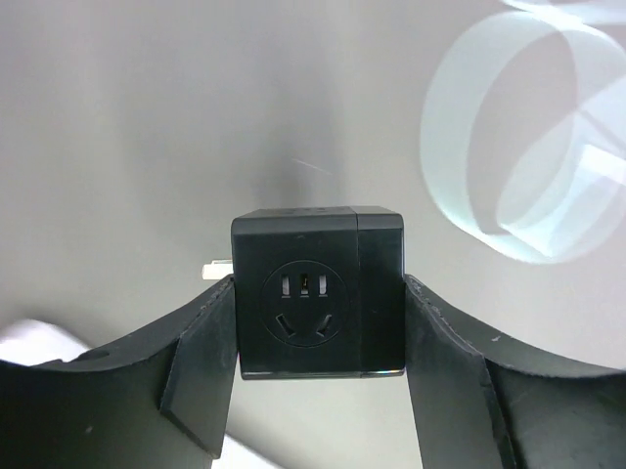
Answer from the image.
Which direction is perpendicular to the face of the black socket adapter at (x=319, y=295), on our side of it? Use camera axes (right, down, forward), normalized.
x=0.00, y=0.08, z=-1.00
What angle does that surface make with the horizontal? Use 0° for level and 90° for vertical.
16°
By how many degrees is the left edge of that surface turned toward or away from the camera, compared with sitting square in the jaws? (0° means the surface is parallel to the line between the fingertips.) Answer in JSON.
{"direction": "toward", "degrees": 2}
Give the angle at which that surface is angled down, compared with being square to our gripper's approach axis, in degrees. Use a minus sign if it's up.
-45
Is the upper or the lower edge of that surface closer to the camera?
upper
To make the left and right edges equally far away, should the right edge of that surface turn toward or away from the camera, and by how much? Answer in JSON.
{"turn": "toward", "degrees": 1}
